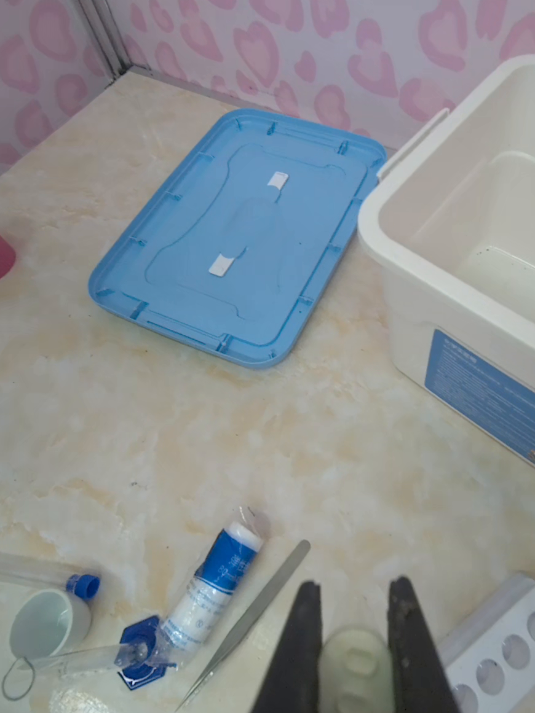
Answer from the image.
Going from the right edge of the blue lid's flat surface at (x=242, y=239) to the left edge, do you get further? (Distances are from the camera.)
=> Yes
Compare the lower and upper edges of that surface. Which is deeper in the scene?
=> Upper
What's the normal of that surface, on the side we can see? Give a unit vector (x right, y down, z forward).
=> [-0.21, -0.48, -0.85]
